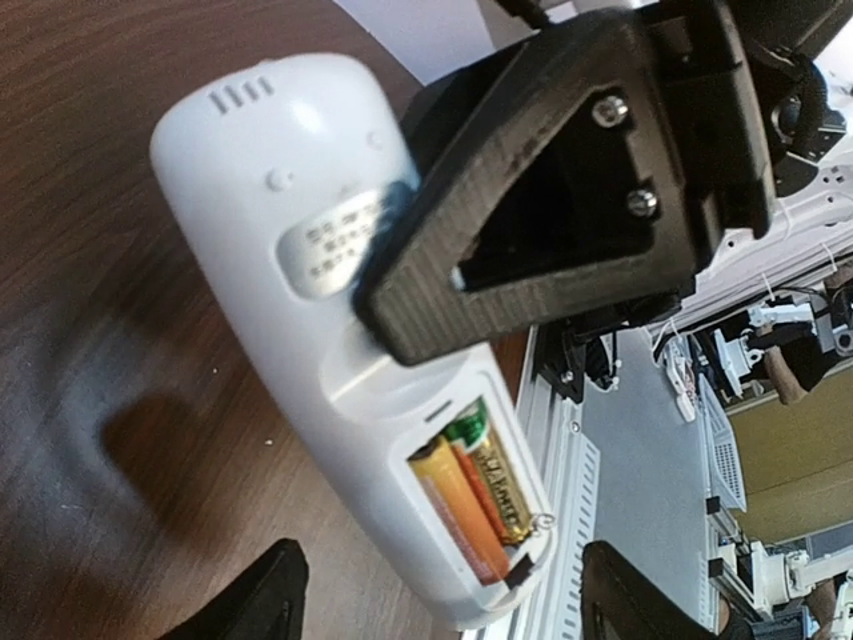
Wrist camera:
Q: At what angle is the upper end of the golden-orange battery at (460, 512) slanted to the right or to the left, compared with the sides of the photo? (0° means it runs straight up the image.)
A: 29° left.
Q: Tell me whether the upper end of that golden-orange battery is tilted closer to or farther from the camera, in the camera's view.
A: Closer.
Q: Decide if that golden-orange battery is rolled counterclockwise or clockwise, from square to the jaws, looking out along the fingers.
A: CCW.
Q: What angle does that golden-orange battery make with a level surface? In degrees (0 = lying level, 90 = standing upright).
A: 15°.
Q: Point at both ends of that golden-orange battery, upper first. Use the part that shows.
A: (423, 444) and (499, 580)
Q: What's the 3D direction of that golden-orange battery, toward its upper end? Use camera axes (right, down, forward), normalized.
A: [-0.40, -0.87, -0.28]
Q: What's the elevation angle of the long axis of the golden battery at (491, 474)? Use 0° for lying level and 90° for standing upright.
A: 16°.
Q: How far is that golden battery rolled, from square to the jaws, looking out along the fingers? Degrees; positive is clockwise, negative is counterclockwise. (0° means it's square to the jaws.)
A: -22
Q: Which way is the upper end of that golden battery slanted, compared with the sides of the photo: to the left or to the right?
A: Left.
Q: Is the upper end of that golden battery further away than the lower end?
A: Nope.
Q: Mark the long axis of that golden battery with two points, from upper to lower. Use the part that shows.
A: (461, 405) and (521, 543)
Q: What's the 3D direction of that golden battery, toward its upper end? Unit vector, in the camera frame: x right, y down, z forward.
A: [-0.38, -0.89, -0.27]
